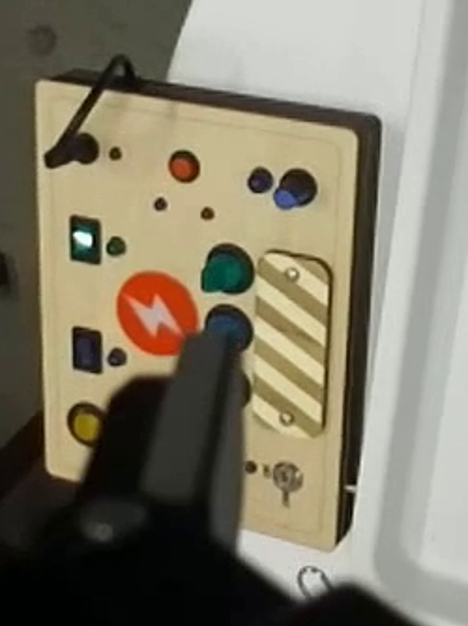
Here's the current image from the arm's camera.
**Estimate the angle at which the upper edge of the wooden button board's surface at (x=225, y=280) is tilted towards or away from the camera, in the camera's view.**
Towards by 24°

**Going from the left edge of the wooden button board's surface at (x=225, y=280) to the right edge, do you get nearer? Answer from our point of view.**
Yes

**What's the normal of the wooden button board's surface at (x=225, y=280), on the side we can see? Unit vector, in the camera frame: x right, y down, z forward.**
(-0.45, 0.38, -0.81)

